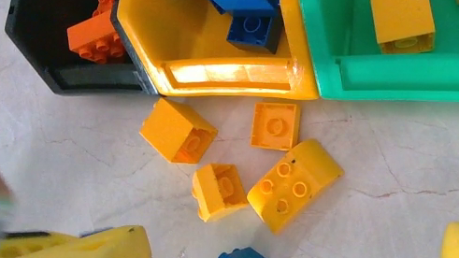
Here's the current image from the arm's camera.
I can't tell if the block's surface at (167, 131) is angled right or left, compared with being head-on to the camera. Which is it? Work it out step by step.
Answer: Normal (right, down, forward): x=-0.51, y=-0.13, z=-0.85
Result: Left.
